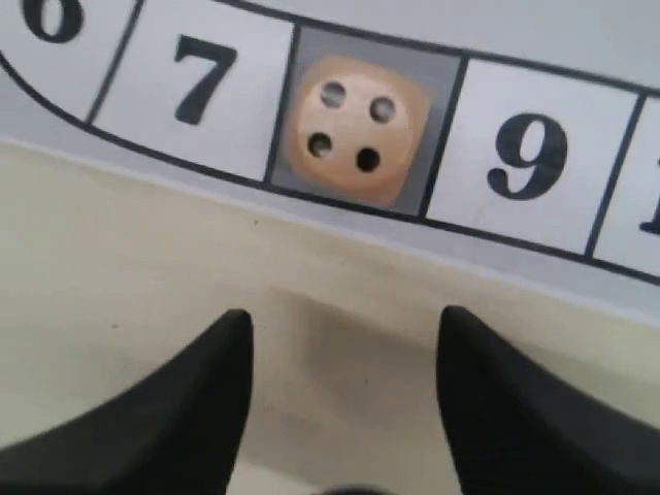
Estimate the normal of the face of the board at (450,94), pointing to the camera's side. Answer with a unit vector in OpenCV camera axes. x=-0.11, y=0.20, z=-0.97
